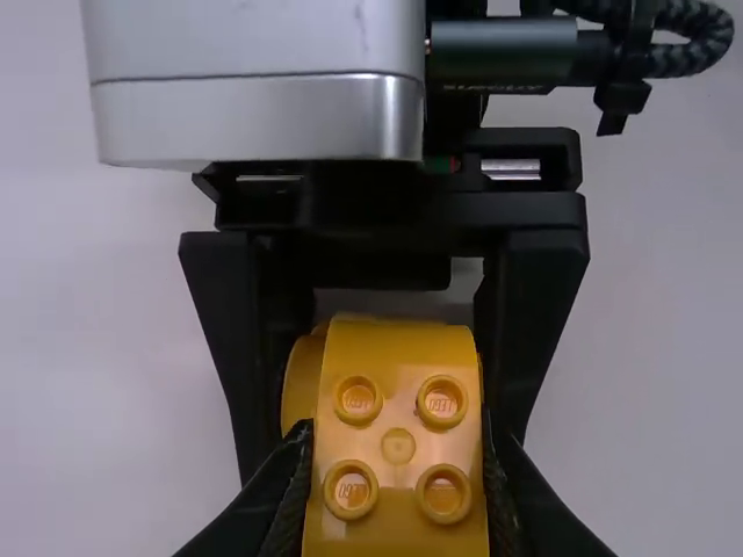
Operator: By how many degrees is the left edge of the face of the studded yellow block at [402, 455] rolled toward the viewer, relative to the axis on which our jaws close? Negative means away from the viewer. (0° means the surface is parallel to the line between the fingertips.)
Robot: -1
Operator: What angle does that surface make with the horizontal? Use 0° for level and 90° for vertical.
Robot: 8°
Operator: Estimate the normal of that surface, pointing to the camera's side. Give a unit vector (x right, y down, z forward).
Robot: x=-0.05, y=-0.47, z=-0.88
